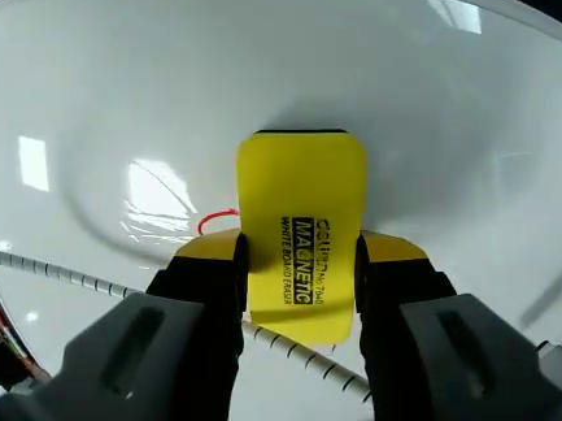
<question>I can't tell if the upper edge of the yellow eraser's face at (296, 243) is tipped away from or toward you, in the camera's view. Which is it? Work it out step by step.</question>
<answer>Normal (right, down, forward): [-0.09, 0.34, -0.94]
Result: toward</answer>
